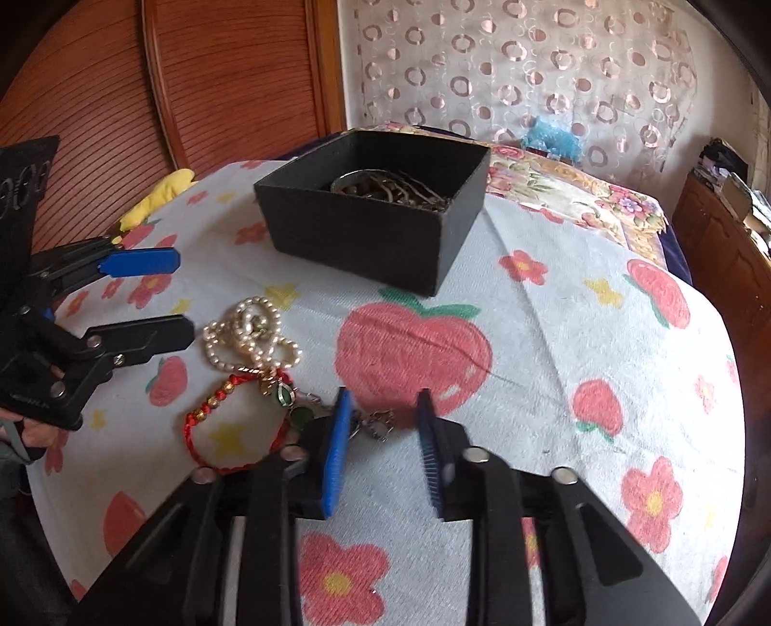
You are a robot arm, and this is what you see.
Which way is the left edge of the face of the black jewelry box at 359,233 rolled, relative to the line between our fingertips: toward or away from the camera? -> Away from the camera.
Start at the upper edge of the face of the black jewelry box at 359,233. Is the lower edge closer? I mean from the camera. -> No.
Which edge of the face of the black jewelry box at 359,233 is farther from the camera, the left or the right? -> The left edge.
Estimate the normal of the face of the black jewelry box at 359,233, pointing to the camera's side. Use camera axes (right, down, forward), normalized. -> x=-0.45, y=0.70, z=-0.56
